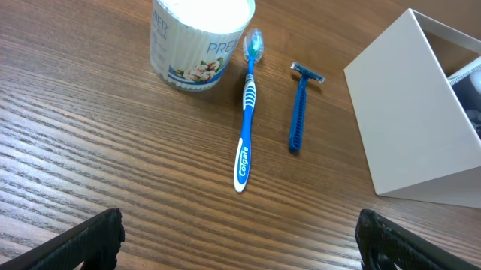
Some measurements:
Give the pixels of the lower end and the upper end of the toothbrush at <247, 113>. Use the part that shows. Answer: <240, 192> and <254, 28>
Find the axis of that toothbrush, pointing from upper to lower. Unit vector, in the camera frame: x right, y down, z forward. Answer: [-0.08, 0.87, -0.49]
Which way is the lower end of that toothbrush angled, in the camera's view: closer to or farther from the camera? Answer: Closer to the camera.
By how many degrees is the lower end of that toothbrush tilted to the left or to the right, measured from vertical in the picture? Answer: 5° to the left.
